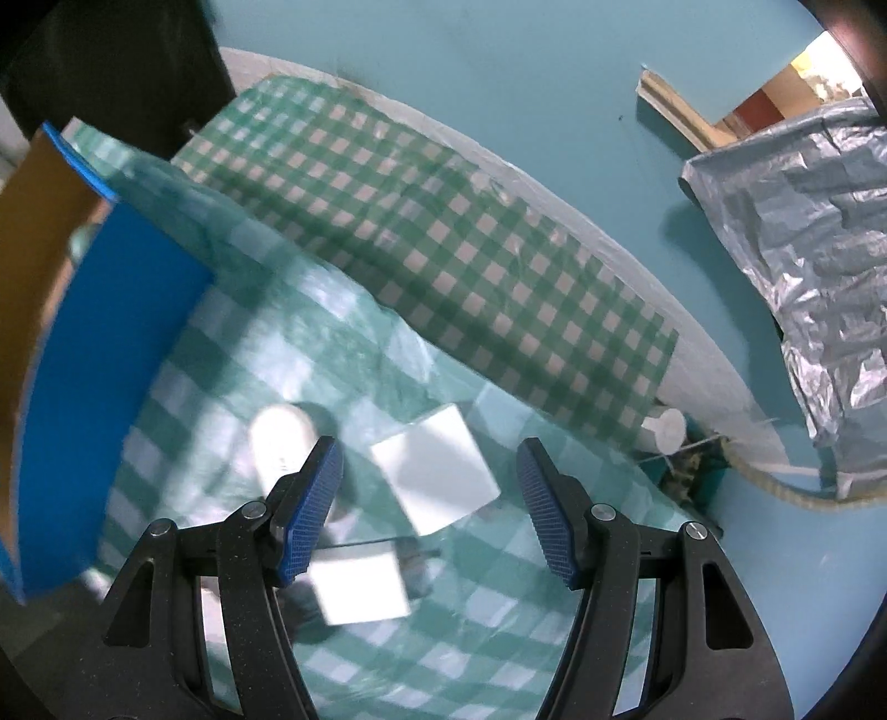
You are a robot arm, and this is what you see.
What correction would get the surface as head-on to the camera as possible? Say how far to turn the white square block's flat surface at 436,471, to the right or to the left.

Turn it 7 deg to the left

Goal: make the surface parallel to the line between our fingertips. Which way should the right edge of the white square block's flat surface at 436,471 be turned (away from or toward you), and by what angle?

Turn it 6 deg toward me

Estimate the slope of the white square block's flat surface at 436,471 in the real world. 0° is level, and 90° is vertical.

1 deg

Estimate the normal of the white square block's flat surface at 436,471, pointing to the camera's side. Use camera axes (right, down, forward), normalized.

x=0.14, y=-0.09, z=-0.99

